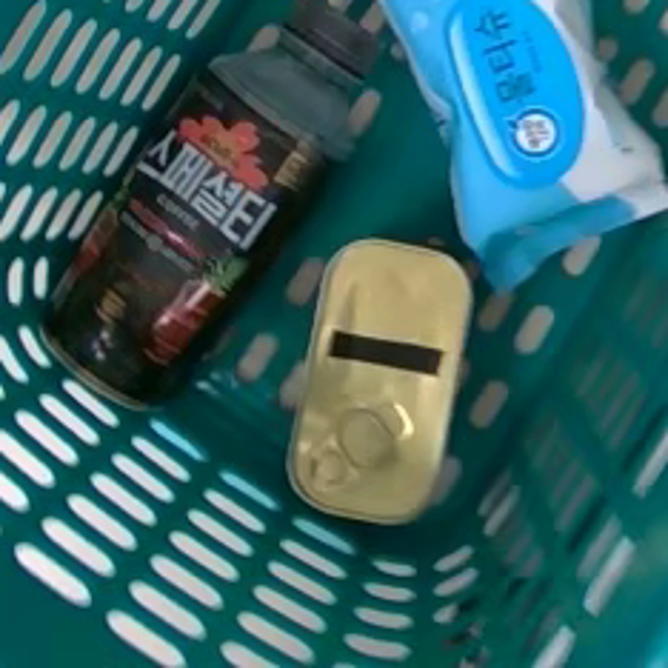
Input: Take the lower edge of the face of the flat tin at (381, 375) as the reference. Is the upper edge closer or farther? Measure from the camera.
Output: Closer
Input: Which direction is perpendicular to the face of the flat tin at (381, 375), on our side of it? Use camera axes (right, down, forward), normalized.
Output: x=-0.13, y=0.19, z=-0.97
